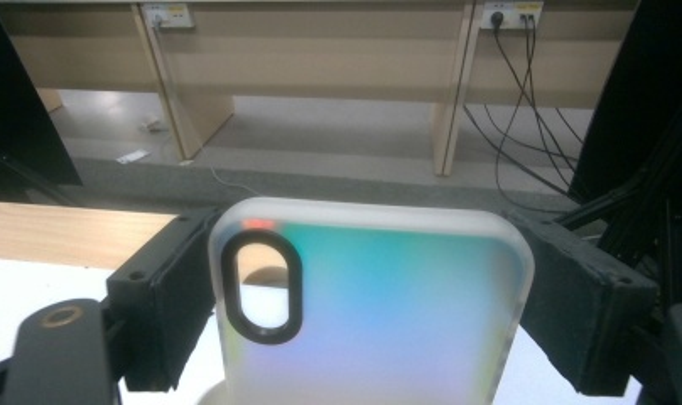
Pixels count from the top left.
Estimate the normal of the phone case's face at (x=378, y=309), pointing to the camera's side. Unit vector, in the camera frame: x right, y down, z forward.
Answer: (0.01, 0.39, -0.92)
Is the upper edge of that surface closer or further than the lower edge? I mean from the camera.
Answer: Closer.
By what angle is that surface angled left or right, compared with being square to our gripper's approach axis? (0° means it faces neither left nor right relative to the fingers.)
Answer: 2° left.
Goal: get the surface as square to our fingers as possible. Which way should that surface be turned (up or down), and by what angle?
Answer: Turn it 6° up.
